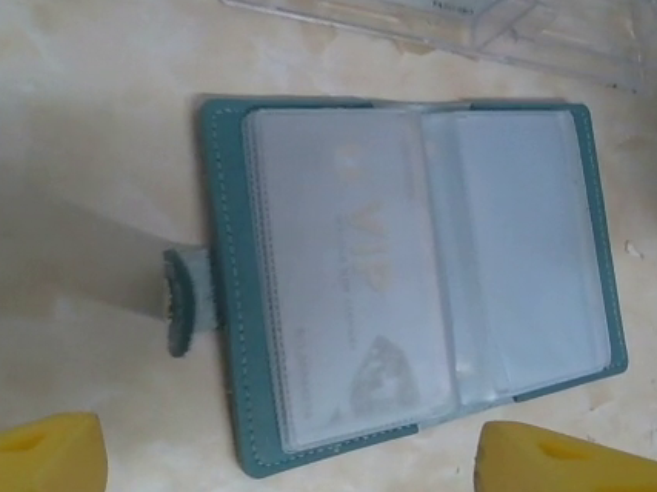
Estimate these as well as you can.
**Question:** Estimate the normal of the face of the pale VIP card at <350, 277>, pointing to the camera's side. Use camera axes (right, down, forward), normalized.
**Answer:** [0.45, -0.09, -0.89]

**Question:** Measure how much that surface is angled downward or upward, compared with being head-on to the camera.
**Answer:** up by 3°

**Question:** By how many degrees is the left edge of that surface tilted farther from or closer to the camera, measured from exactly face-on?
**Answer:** closer by 29°

